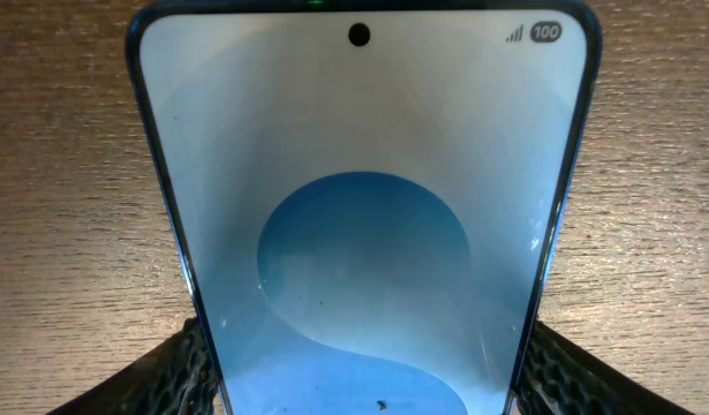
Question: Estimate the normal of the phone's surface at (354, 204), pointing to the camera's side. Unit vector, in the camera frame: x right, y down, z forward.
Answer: (-0.06, 0.42, -0.90)

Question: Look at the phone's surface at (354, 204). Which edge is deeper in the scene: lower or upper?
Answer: Lower

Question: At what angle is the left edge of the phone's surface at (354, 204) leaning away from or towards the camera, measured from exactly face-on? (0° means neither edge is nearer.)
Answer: 4 degrees away

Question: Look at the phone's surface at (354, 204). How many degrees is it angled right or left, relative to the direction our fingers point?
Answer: 1 degree left

